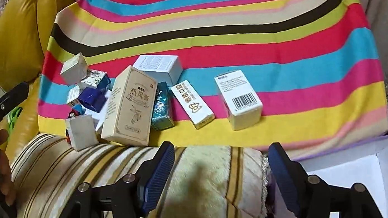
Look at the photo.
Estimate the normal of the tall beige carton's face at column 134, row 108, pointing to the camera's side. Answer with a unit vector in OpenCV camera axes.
x=0.74, y=-0.21, z=-0.64

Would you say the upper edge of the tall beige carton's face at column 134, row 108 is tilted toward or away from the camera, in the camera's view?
away from the camera

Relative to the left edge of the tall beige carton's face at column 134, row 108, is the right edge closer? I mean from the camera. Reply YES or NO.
NO

